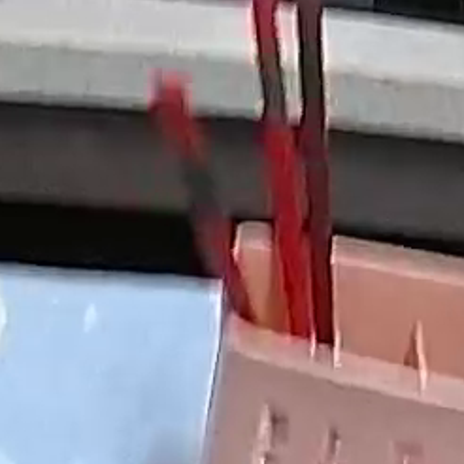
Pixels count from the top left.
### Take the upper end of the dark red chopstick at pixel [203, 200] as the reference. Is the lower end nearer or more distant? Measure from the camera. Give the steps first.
Ends: lower [243, 327]; upper [163, 73]
Axis, upper to lower (right, down, forward): (0.21, 0.71, 0.67)
Result: More distant

